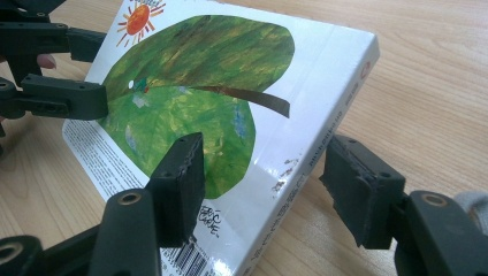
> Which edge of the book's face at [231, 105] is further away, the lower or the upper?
upper
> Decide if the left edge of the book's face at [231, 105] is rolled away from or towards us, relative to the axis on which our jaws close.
away
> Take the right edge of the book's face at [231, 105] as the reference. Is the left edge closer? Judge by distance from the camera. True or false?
false
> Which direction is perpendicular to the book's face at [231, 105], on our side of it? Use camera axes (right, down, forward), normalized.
(-0.45, -0.25, -0.86)
